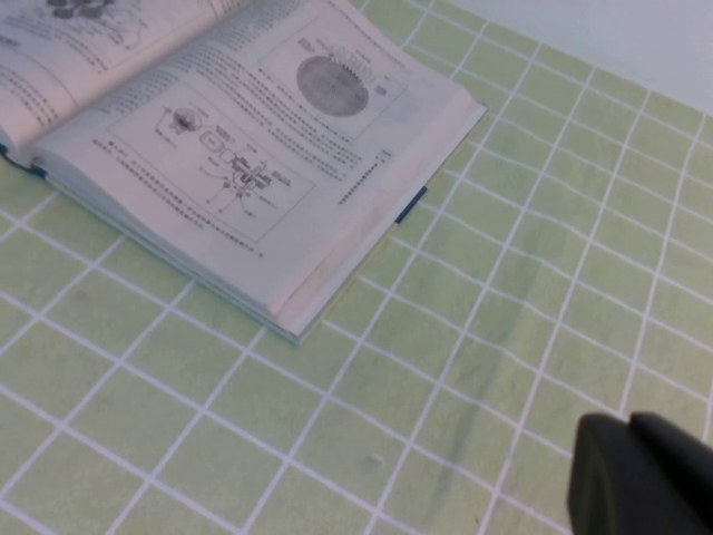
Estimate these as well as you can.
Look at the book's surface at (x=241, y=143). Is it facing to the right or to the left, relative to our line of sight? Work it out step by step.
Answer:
Normal (right, down, forward): x=0.34, y=-0.53, z=-0.78
Result: Right
